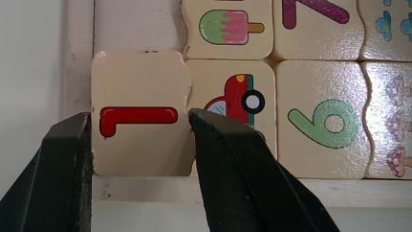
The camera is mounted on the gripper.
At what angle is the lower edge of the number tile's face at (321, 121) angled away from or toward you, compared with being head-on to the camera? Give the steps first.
Normal (right, down, forward): [0.25, -0.03, -0.97]
Result: 2 deg toward.
